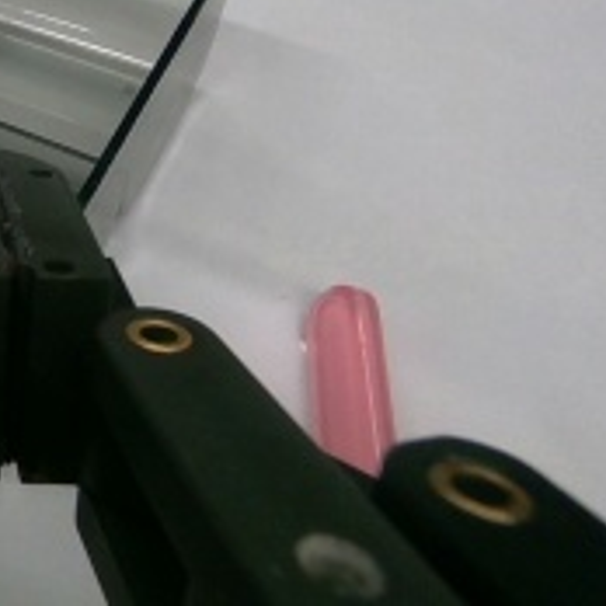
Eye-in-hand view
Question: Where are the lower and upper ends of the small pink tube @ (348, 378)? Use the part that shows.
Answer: (357, 474) and (339, 287)

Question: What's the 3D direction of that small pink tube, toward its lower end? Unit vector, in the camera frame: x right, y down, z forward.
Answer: [0.03, 0.90, -0.44]

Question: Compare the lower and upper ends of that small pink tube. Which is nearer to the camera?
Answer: lower

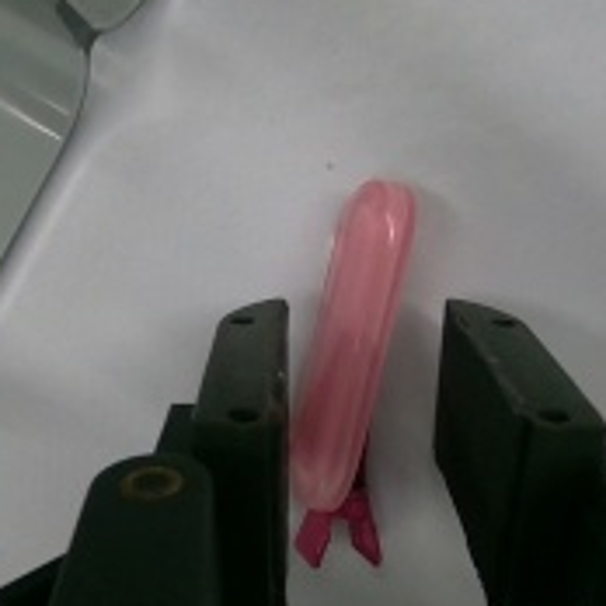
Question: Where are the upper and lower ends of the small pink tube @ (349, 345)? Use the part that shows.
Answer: (385, 181) and (314, 509)

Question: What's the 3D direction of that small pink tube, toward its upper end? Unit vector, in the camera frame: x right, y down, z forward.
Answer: [0.21, -0.98, 0.03]

